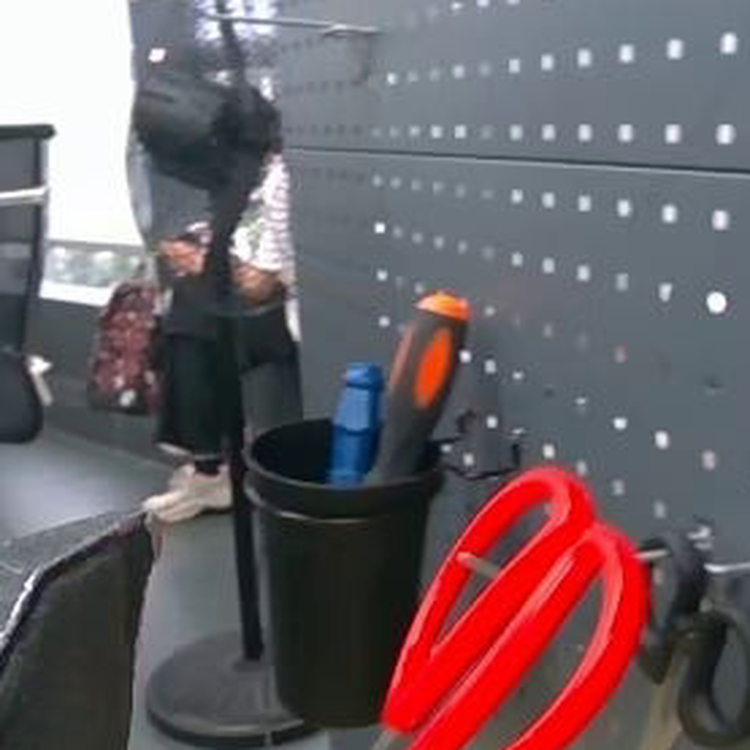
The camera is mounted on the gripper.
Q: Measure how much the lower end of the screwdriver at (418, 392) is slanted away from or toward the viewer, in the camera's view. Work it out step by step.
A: Ends: lower (389, 489); upper (448, 295)
Axis, upper to lower (right, down, forward): (-0.29, 0.96, 0.00)
Result: 0°
